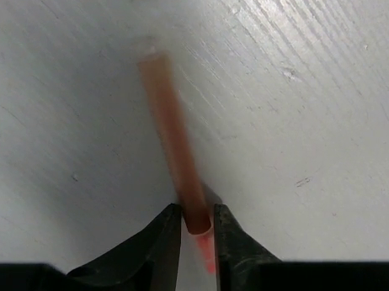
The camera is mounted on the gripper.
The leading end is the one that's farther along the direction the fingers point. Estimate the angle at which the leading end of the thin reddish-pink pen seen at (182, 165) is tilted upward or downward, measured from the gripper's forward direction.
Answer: upward by 67 deg
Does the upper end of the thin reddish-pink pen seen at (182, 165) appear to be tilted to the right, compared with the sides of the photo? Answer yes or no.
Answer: no
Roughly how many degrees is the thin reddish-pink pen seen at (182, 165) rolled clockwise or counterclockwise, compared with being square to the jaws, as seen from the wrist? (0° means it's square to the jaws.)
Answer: counterclockwise by 13 deg
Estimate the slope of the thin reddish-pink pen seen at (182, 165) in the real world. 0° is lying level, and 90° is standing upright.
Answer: 0 deg
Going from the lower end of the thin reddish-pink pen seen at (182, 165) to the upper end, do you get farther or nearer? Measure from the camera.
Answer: nearer
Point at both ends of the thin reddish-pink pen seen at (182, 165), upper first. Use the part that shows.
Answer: (150, 55) and (213, 272)
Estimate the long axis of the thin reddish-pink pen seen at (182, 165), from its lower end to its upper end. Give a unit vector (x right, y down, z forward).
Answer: (-0.23, -0.90, -0.37)
